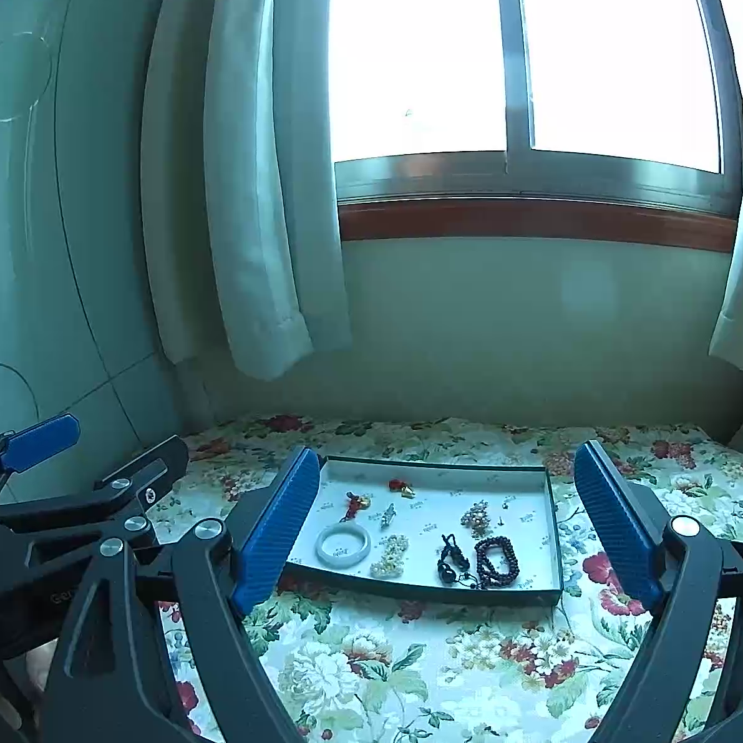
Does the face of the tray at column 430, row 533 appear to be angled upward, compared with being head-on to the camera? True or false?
true
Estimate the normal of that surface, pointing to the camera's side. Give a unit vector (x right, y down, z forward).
(-0.11, -0.91, -0.39)
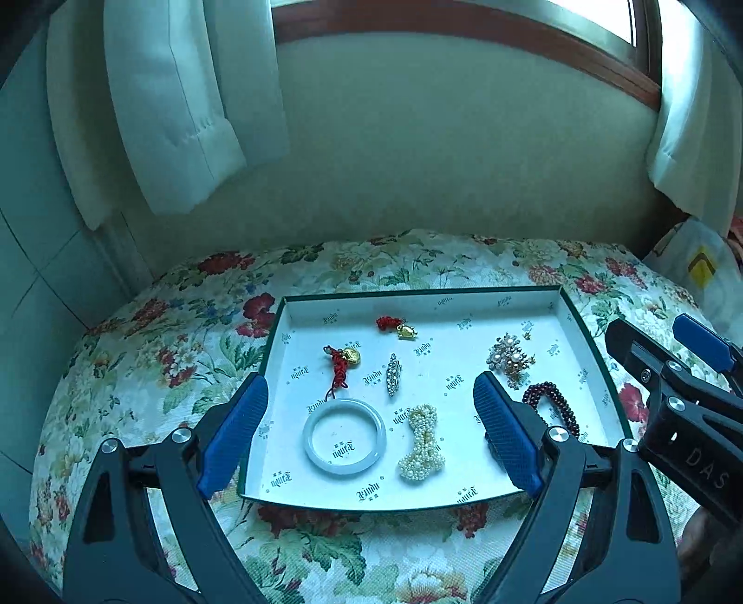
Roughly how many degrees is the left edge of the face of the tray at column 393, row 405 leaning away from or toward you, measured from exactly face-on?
0 deg
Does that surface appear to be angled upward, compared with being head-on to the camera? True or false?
true
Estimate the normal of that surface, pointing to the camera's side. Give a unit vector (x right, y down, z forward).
(-0.06, -0.71, -0.70)
